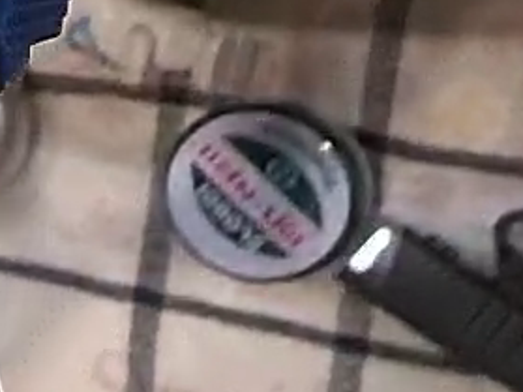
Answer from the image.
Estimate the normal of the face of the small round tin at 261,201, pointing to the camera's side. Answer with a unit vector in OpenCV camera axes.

[-0.26, 0.12, -0.96]

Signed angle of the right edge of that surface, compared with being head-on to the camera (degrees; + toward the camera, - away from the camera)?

15

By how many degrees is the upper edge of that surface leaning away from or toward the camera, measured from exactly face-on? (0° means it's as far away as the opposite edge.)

7° toward

